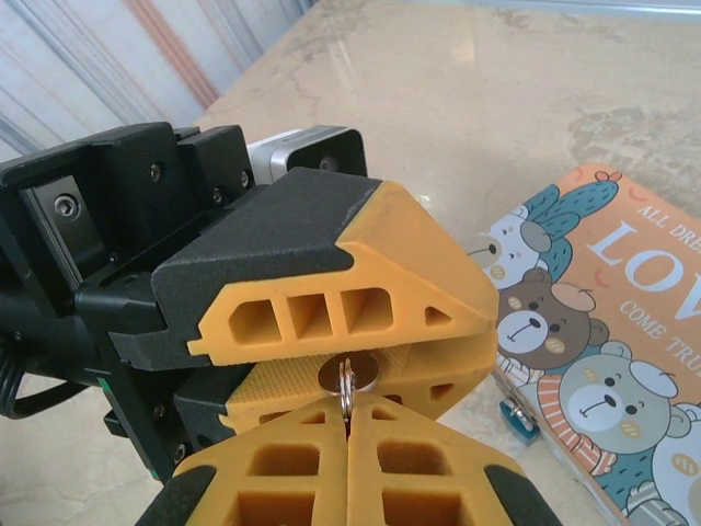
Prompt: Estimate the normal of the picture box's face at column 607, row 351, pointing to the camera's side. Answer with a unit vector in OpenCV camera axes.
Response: [-0.34, -0.51, -0.79]

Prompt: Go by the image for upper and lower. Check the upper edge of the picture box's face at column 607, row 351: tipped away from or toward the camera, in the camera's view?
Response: Away from the camera.

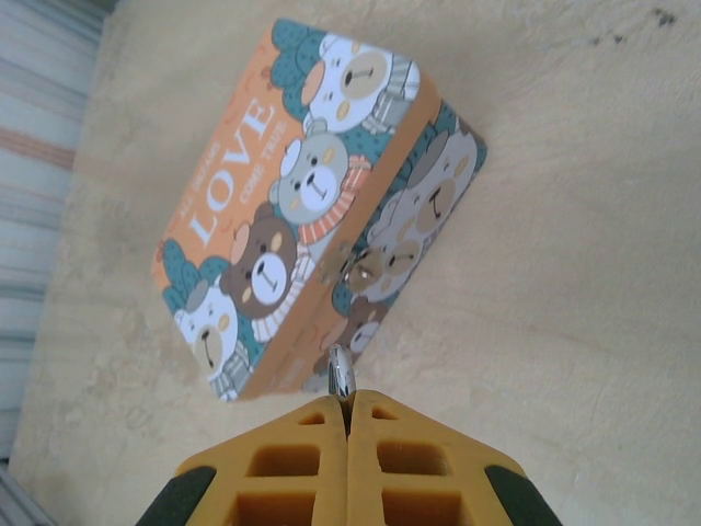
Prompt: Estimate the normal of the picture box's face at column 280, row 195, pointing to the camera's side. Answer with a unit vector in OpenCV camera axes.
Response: [-0.63, -0.18, -0.75]

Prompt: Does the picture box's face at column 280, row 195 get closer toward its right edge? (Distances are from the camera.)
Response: Yep.

